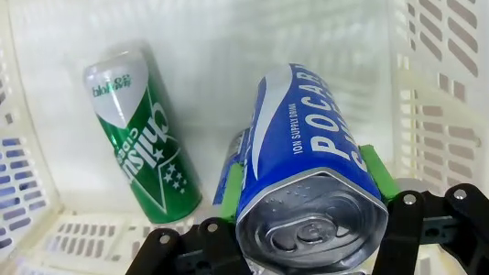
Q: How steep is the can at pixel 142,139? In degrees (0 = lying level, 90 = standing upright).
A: 4 degrees.
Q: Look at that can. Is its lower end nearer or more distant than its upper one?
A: More distant.
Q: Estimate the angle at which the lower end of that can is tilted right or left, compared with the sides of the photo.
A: Right by 22 degrees.
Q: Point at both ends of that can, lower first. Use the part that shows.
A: 178,220 and 113,56
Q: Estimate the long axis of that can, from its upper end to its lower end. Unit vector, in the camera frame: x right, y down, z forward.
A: (0.30, 0.90, 0.33)
